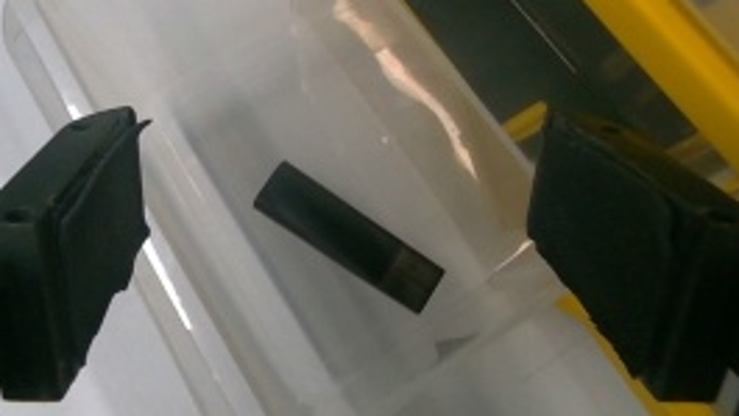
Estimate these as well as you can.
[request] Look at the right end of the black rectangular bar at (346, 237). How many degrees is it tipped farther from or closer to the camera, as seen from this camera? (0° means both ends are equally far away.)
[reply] Closer to the camera by 2 degrees.
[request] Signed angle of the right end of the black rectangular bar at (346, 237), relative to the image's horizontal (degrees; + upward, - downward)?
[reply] -34
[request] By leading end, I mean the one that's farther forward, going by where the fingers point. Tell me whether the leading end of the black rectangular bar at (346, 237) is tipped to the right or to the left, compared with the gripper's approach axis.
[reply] To the left.
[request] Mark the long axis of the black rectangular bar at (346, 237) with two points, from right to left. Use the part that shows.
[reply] (431, 294) and (267, 182)
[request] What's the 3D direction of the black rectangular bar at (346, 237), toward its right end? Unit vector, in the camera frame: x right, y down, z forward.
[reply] (0.83, 0.55, -0.03)
